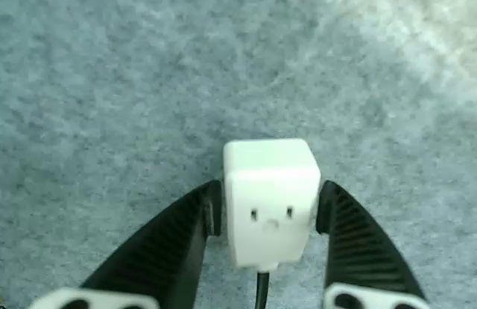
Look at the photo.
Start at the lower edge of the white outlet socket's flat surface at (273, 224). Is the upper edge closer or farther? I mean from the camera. closer
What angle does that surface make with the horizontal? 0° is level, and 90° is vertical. 6°
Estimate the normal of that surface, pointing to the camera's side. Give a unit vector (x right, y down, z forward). x=0.04, y=0.56, z=-0.83
